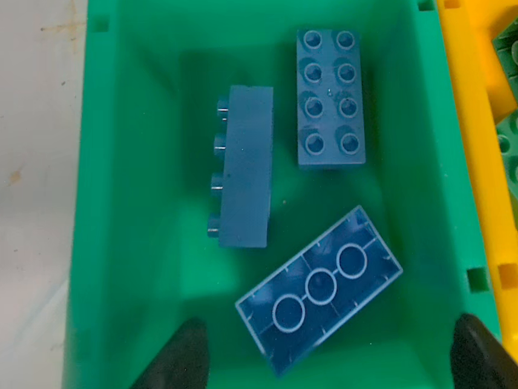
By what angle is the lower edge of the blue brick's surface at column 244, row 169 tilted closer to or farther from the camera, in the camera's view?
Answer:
Closer by 8°
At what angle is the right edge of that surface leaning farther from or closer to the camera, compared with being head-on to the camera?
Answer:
Closer by 7°
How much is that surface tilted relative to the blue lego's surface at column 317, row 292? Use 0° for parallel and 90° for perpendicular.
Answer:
3°
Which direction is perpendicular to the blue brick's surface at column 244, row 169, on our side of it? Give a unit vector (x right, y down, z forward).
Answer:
x=-0.09, y=-0.08, z=-0.99
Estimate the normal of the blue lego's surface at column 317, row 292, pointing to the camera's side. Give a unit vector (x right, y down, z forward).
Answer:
x=-0.08, y=-0.13, z=-0.99
